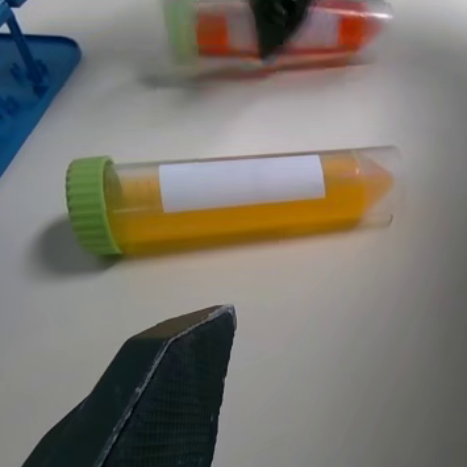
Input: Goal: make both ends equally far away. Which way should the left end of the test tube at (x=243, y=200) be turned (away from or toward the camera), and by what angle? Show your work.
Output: Ends: left (x=69, y=216); right (x=399, y=186)
Axis, right to left (right, down, forward): [-0.99, 0.11, 0.04]
Result: Turn it toward the camera by 1°
